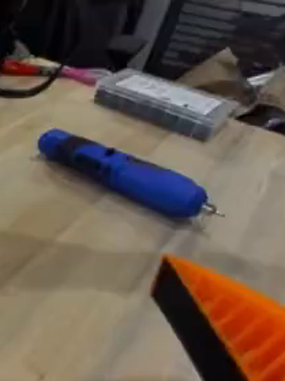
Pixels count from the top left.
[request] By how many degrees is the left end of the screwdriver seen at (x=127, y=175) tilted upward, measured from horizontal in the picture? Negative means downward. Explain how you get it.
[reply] Ends: left (x=40, y=138); right (x=223, y=216)
Result: 23
